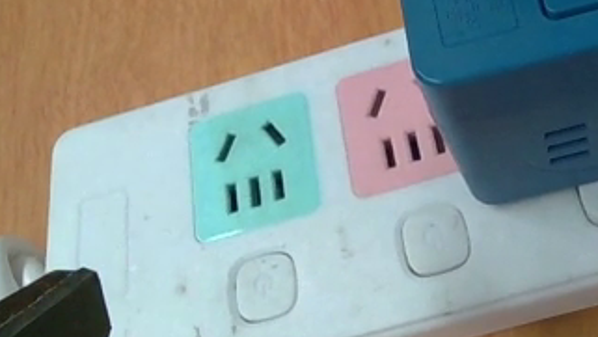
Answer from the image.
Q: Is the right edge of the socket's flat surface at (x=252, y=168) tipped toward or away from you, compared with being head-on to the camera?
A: toward
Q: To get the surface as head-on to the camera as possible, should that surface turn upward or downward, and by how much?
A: turn it down by 22 degrees
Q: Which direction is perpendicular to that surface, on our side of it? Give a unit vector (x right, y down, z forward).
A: (-0.36, -0.33, -0.87)
